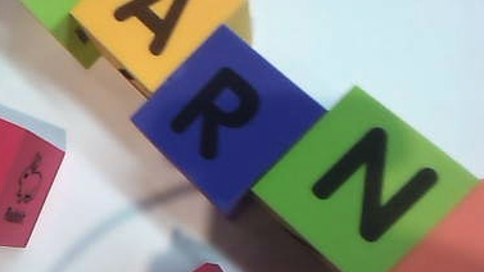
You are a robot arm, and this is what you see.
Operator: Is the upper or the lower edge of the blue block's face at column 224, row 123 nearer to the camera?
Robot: the lower edge
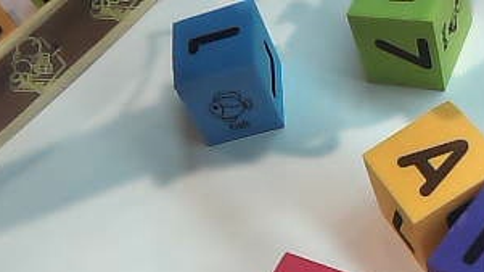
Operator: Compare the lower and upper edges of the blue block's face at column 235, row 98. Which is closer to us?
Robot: the upper edge
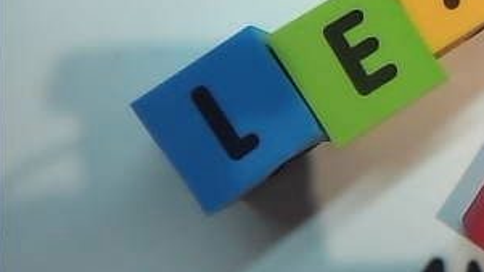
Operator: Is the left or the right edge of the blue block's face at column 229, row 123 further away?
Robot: the left edge
